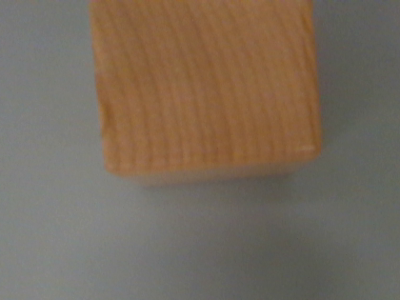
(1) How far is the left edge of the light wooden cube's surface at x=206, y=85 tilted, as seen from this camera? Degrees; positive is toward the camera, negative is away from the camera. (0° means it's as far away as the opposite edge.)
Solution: 0
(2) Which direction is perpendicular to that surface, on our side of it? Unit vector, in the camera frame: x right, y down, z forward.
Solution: (-0.02, -0.07, -1.00)
